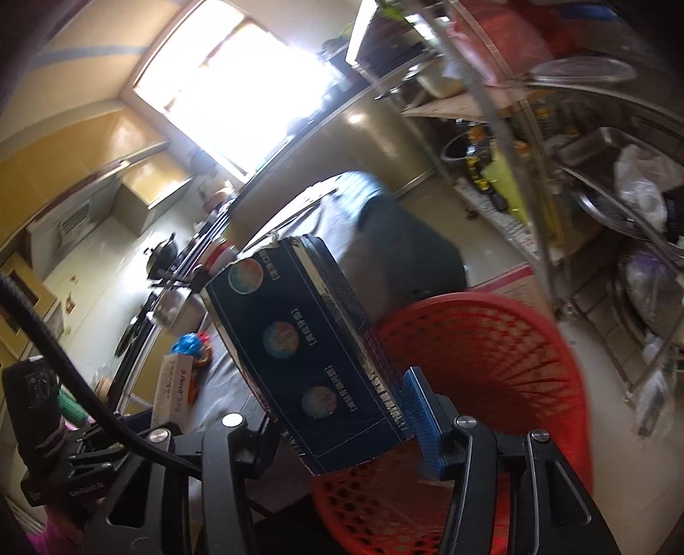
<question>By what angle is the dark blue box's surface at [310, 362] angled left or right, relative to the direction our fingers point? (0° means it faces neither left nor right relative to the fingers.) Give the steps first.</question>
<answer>Normal (right, down, forward): (0.00, -0.06, -1.00)
Fingers: (0.01, -0.17, 0.99)
Result: Right by 1 degree.</answer>
